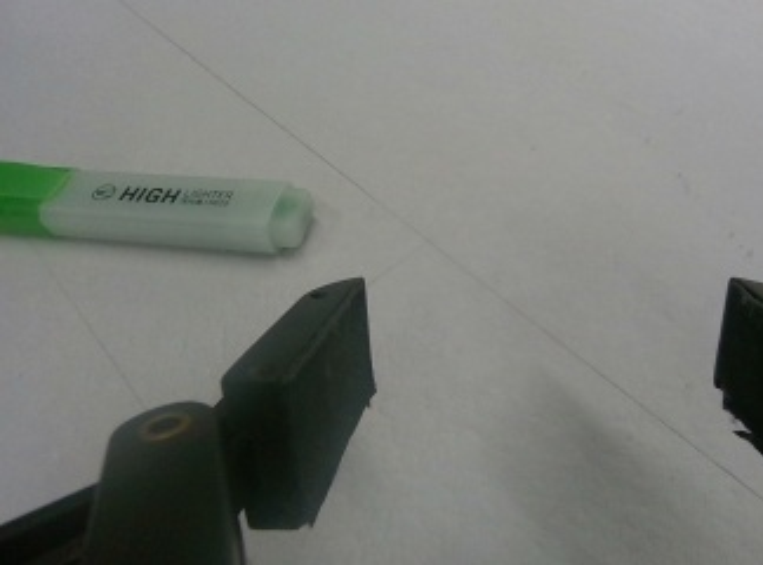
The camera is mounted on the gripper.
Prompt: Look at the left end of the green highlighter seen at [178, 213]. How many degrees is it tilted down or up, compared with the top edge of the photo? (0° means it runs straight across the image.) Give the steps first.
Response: Ends: left [0, 198]; right [311, 224]
Result: up by 5 deg

